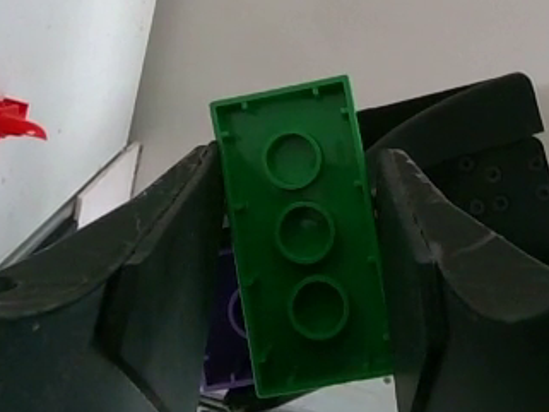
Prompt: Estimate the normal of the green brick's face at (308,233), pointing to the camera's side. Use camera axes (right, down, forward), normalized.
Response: (-0.07, -0.07, -0.99)

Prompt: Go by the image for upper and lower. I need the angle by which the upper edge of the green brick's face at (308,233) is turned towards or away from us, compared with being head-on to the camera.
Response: 2° away from us

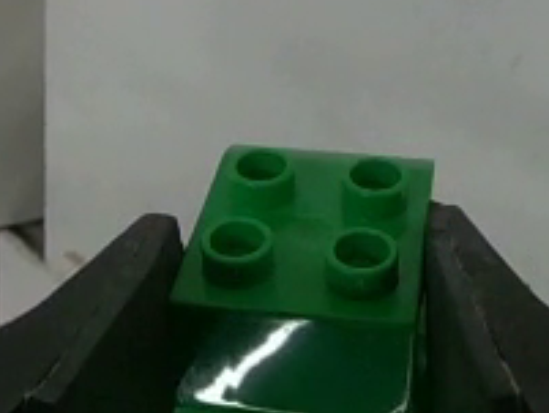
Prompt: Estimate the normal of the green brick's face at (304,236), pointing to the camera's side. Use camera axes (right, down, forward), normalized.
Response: (-0.04, -0.77, -0.64)

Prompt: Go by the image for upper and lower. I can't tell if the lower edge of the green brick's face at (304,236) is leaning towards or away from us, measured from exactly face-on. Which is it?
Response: Towards us

